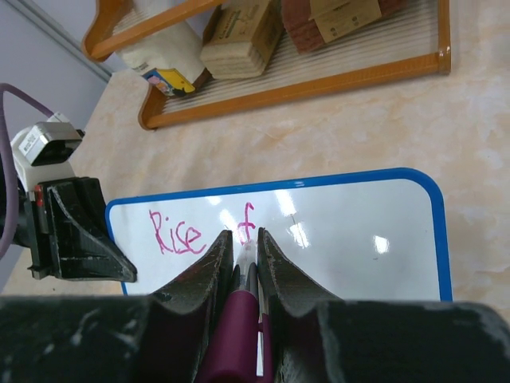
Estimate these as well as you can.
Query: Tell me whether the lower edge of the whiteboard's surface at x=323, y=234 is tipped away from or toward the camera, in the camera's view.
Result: Away from the camera
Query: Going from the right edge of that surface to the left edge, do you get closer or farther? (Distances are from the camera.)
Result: Farther
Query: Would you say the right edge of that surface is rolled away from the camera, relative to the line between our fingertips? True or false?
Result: False
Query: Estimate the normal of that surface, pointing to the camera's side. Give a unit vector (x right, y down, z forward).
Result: [-0.50, 0.20, -0.85]
